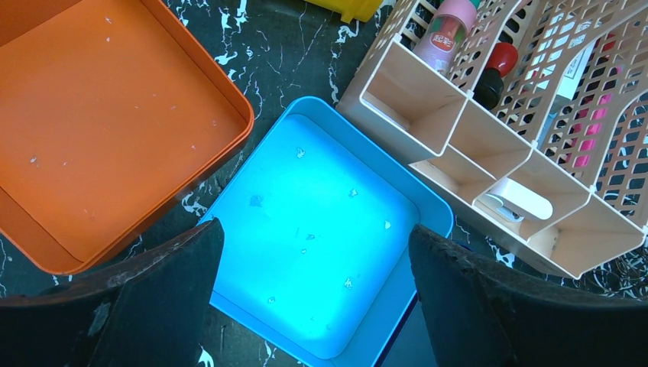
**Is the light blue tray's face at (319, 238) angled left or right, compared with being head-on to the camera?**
Right

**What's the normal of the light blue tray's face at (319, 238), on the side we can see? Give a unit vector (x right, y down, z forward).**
[0.29, -0.08, -0.95]

